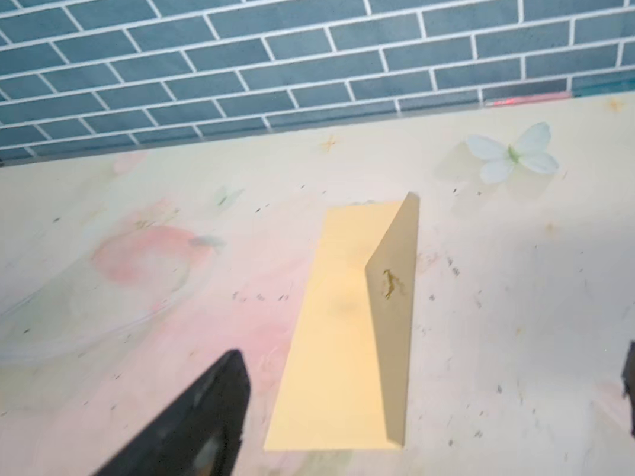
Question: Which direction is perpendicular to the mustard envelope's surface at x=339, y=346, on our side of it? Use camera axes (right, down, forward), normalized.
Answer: [-0.37, -0.59, -0.72]

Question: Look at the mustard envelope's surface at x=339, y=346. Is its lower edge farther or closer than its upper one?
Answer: closer

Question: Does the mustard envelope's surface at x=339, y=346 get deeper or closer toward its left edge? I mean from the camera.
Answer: deeper

